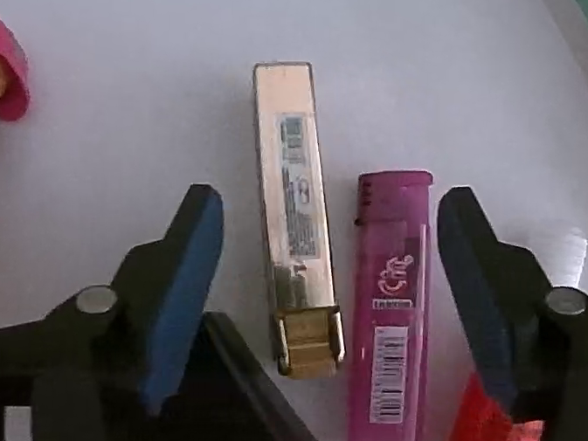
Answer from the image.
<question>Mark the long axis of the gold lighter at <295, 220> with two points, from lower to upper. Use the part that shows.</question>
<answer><312, 377> and <282, 61></answer>
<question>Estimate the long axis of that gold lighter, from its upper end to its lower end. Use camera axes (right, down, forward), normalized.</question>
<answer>(0.09, 0.99, -0.14)</answer>
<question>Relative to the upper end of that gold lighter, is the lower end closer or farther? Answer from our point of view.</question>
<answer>Closer</answer>
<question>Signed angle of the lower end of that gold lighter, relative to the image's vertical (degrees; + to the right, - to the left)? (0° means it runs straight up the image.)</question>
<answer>5</answer>
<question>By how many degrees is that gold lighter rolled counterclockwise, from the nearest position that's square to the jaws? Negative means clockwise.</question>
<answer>8</answer>
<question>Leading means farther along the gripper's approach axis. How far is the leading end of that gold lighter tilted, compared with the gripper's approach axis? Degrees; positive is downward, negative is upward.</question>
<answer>-50</answer>
